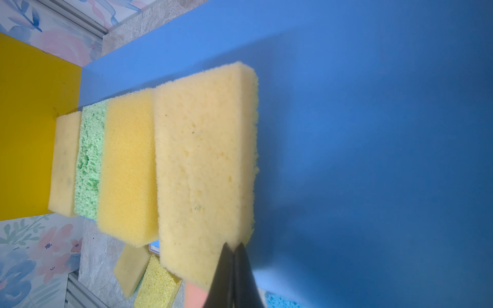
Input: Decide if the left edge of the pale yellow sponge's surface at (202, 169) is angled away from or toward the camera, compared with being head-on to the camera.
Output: Away
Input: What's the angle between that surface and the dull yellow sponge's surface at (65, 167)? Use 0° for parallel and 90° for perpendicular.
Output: 3 degrees
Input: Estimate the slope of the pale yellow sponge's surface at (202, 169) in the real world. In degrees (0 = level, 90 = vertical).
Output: 4 degrees
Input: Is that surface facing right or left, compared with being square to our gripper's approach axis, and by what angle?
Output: 32 degrees left
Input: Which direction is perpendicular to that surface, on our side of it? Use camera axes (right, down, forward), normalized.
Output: x=-0.41, y=-0.02, z=-0.91
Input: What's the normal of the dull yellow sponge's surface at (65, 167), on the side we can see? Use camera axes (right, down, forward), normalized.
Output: x=-0.41, y=-0.08, z=-0.91
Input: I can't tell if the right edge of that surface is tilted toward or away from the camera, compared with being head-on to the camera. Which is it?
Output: Toward
